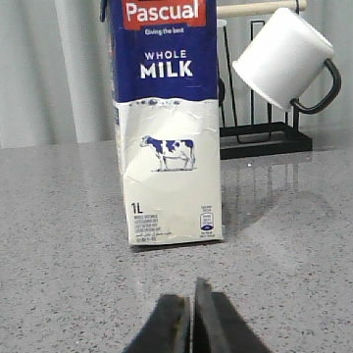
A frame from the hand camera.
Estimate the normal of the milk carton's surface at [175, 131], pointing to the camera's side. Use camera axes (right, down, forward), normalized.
x=0.03, y=0.26, z=-0.97

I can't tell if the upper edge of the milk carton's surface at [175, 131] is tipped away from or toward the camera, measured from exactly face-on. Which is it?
toward

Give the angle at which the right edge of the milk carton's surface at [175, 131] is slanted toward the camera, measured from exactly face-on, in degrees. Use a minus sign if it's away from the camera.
-1

